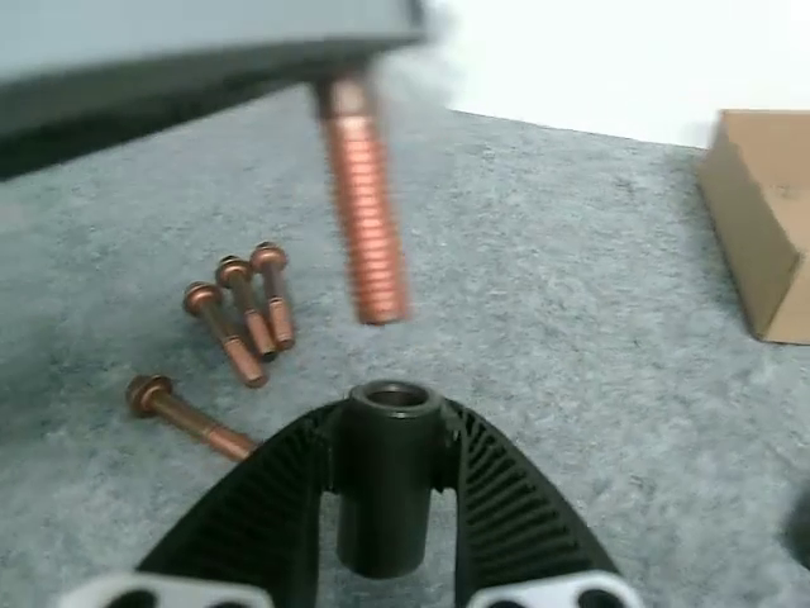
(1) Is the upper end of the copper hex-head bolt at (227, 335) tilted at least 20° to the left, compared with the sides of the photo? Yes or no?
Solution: yes
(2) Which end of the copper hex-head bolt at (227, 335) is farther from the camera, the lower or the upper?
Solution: upper
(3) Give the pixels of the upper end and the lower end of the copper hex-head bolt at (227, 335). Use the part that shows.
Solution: (191, 283) and (261, 386)
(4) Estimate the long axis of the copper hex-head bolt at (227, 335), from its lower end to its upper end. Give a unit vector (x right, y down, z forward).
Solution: (-0.58, -0.57, 0.58)
